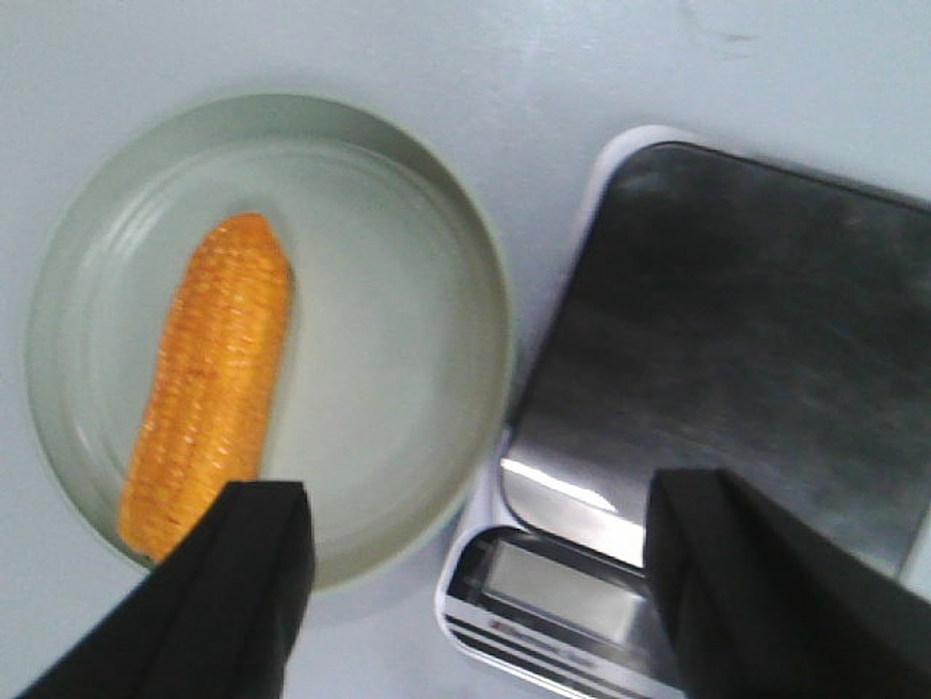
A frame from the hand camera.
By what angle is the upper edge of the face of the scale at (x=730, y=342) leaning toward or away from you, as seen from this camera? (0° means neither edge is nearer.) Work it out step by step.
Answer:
Normal (right, down, forward): [-0.14, 0.04, -0.99]
Result: Toward by 2 degrees.
